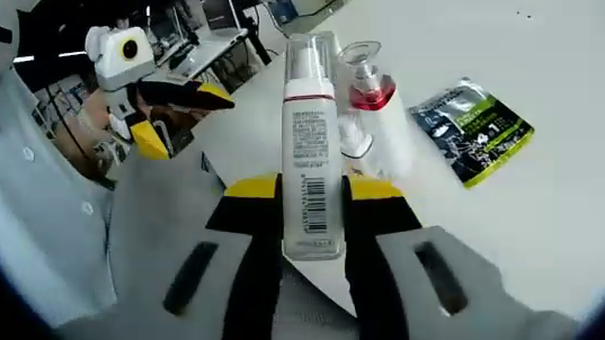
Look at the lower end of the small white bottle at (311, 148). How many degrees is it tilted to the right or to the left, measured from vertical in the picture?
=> Right by 2°
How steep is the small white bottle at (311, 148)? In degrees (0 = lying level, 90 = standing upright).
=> 29°
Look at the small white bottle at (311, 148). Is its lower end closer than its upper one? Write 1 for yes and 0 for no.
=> 1
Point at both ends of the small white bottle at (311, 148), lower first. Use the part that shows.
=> (315, 259) and (308, 35)
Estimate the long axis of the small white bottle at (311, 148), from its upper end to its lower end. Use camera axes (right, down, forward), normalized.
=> (0.02, 0.99, -0.11)
